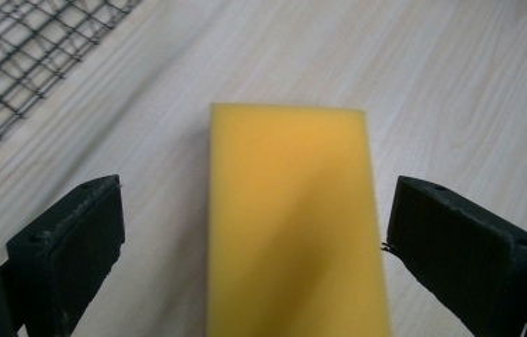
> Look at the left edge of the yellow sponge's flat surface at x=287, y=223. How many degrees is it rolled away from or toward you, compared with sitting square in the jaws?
toward by 5°
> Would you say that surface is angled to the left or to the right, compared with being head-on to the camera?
right
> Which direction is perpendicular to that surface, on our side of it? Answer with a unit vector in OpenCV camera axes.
x=0.19, y=-0.26, z=-0.95
